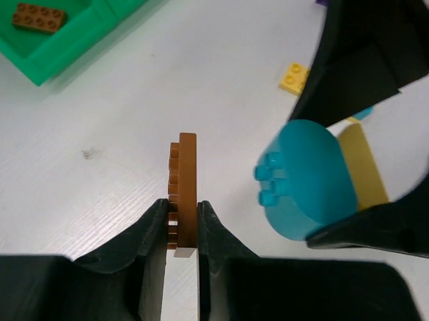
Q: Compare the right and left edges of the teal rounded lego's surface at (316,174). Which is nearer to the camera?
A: The left edge.
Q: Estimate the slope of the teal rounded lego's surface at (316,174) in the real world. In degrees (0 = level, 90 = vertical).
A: 18 deg.
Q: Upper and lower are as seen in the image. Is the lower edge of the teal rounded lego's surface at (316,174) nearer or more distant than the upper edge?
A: Nearer.
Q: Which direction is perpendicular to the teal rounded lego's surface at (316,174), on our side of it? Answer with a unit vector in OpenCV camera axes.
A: x=0.21, y=-0.46, z=-0.86
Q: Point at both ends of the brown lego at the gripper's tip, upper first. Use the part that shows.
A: (182,133) and (184,248)
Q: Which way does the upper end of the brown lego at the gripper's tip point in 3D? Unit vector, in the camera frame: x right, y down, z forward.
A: x=-0.06, y=-0.88, z=0.48
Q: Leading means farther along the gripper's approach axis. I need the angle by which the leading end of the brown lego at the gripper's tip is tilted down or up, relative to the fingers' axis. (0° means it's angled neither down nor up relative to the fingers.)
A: Up by 14 deg.
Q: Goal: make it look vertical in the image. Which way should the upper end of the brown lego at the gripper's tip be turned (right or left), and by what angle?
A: Turn it right by 1 deg.
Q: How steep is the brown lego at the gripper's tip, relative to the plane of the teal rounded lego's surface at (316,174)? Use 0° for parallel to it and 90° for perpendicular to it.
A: 1 deg.
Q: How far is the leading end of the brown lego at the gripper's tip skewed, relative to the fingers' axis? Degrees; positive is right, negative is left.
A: -2
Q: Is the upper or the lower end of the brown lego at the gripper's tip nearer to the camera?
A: The lower end.
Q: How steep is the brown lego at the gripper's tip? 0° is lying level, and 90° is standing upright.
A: 14 deg.
